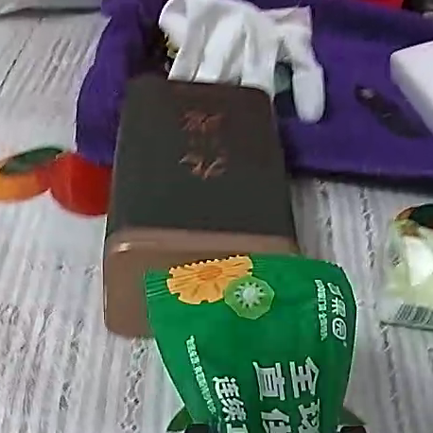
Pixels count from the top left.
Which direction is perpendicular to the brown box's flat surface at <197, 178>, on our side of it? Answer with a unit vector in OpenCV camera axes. (0.13, -0.69, -0.72)
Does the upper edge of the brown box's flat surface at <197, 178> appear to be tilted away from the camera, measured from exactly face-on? yes
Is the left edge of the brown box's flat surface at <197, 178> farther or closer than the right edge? closer
